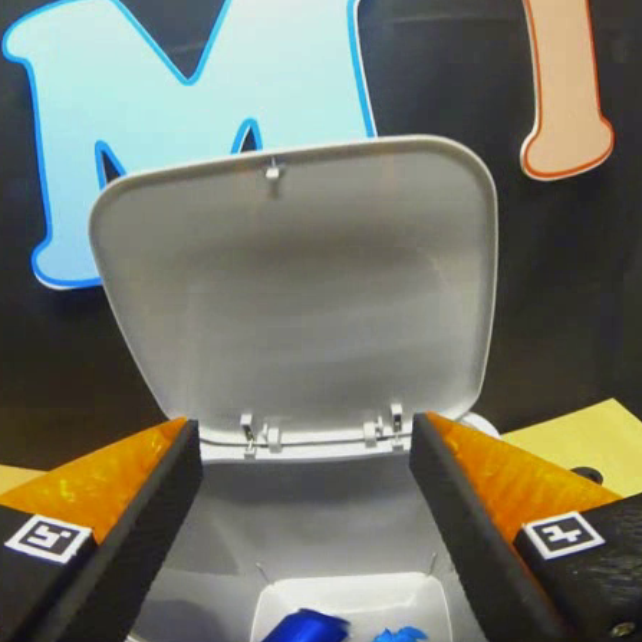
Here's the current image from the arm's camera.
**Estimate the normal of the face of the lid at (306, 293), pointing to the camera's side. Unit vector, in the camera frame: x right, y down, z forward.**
(0.03, 0.56, -0.83)

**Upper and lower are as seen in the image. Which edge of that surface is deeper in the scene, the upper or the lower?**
The lower edge.

